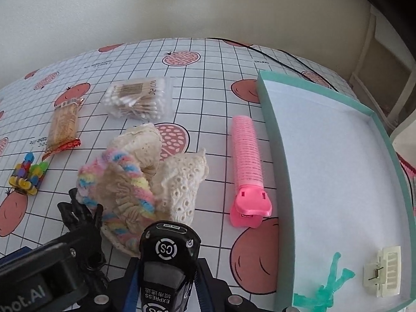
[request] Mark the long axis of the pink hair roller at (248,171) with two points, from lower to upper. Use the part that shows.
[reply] (252,228) and (239,115)
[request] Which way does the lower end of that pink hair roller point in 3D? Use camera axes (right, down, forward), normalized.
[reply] x=-0.02, y=0.77, z=-0.64
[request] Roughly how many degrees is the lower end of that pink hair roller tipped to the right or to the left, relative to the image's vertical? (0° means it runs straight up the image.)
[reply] right by 6°
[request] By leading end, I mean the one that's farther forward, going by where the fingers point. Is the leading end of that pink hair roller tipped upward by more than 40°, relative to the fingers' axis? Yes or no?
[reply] yes
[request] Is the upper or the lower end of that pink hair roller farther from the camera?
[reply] upper
